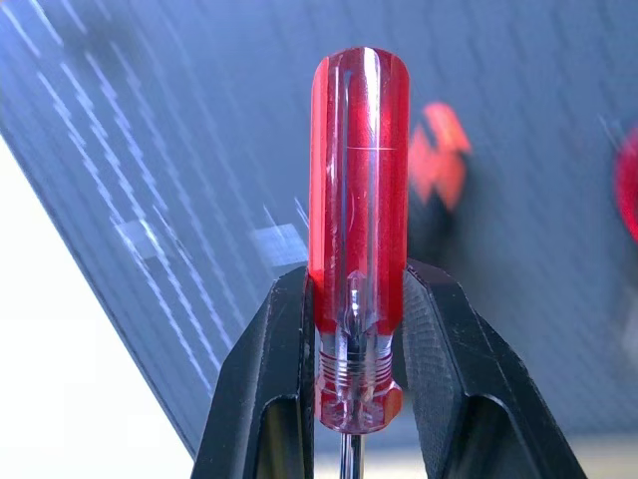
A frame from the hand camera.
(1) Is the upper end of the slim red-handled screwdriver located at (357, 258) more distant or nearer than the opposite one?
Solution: Nearer
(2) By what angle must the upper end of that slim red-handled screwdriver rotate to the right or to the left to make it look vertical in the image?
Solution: Turn it left by 1°
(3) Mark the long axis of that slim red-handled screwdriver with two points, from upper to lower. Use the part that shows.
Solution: (359, 48) and (355, 478)
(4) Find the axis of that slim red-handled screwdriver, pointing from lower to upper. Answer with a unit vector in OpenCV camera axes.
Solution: [0.00, -1.00, -0.09]
